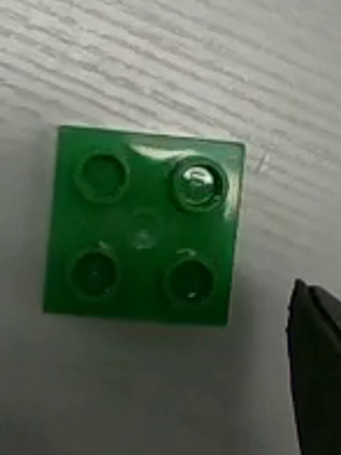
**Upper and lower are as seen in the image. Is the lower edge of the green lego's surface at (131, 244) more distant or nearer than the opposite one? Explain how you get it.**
Normal (right, down, forward): (-0.10, 0.27, -0.96)
Result: more distant

